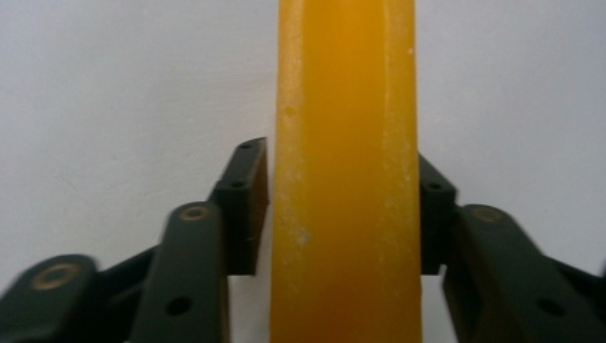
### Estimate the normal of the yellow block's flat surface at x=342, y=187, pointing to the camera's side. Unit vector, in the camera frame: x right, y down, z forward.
x=0.00, y=-0.10, z=-1.00

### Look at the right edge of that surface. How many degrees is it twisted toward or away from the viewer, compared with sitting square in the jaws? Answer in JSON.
{"direction": "none", "degrees": 0}

